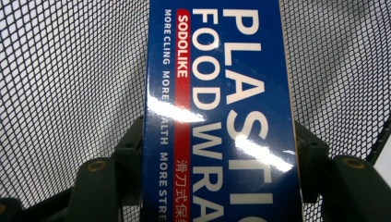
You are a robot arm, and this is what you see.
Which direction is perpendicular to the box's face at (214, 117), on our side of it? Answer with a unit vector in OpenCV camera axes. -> (0.01, -0.18, -0.98)
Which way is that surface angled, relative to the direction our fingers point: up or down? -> up
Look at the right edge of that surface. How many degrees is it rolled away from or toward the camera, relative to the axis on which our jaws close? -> 0°
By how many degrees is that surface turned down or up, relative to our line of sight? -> up by 9°
